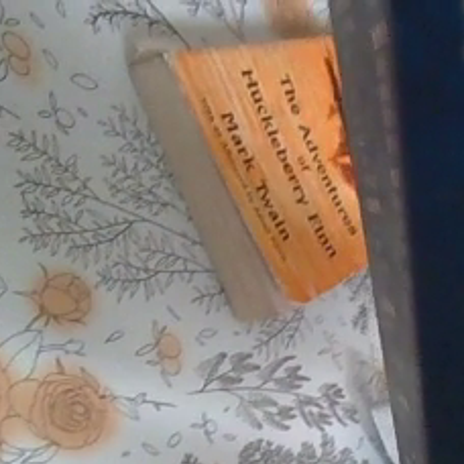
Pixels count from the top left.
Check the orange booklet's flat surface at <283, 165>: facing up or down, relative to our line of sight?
up
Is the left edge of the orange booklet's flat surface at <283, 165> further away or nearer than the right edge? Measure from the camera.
nearer
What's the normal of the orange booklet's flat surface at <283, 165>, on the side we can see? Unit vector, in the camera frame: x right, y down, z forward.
x=0.67, y=-0.34, z=-0.66
